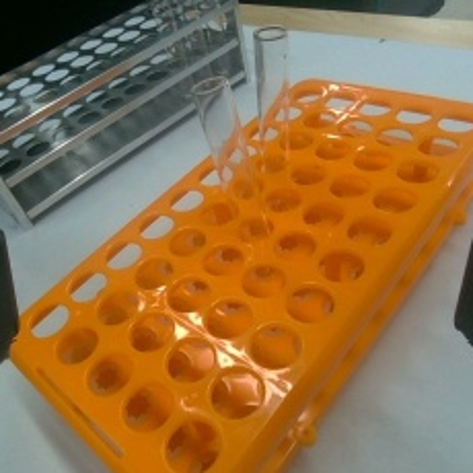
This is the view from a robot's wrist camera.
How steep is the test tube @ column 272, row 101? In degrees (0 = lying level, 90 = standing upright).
77°
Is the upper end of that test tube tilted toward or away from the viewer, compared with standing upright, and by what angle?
toward by 12°
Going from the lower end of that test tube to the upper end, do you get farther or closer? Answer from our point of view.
closer
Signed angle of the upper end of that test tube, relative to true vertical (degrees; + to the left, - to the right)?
-6
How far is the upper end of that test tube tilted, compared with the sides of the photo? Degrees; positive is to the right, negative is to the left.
0
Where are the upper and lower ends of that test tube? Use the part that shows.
column 272, row 26 and column 272, row 169
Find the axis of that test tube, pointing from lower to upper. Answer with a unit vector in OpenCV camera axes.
[-0.07, -0.56, -0.83]
